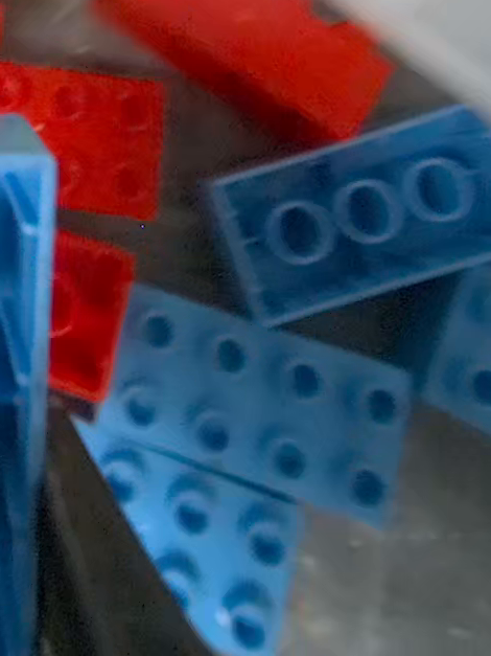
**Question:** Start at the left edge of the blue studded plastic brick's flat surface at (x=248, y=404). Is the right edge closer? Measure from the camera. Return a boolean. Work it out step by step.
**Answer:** Normal (right, down, forward): (0.28, 0.19, -0.94)
Result: false

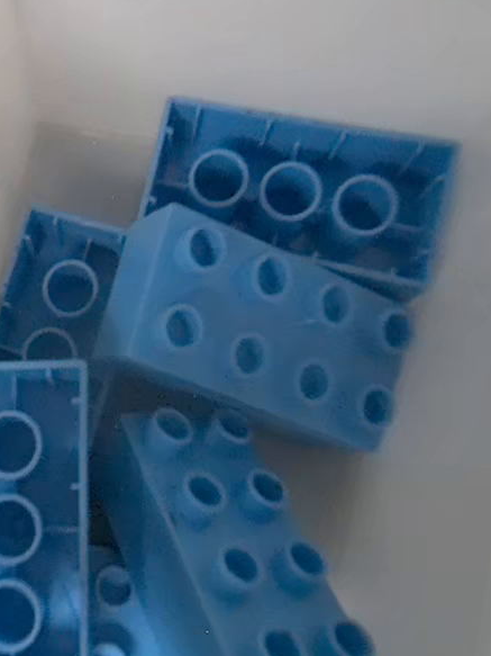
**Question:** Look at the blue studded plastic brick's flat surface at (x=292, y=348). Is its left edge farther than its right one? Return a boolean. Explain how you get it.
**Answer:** Normal (right, down, forward): (0.51, -0.05, -0.86)
Result: false

